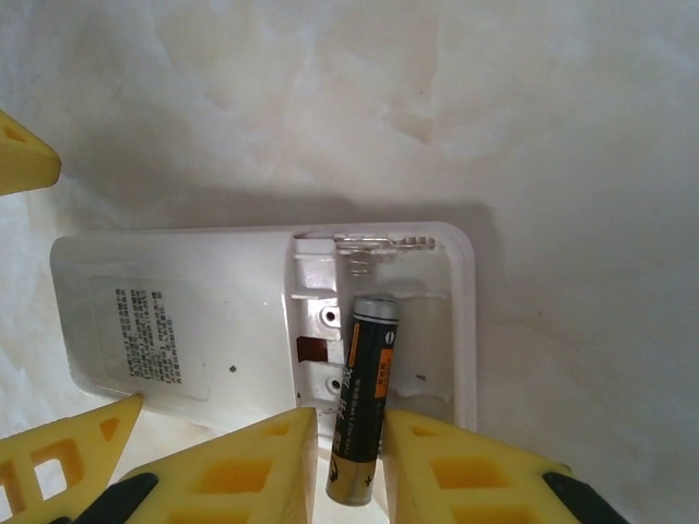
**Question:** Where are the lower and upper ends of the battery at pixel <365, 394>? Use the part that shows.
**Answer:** <346, 505> and <381, 295>

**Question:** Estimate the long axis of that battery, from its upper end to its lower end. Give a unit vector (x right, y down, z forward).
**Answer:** [-0.15, 0.98, 0.09]

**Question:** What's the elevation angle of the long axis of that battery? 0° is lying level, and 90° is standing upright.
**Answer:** 7 deg

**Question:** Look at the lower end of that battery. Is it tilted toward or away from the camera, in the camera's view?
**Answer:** away

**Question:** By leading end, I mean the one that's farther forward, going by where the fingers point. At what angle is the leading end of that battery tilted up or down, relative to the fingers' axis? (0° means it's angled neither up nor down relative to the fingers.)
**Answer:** 70 deg up

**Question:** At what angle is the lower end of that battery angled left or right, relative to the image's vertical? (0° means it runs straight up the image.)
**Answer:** 9 deg left

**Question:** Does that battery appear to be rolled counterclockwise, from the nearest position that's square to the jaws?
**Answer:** nope

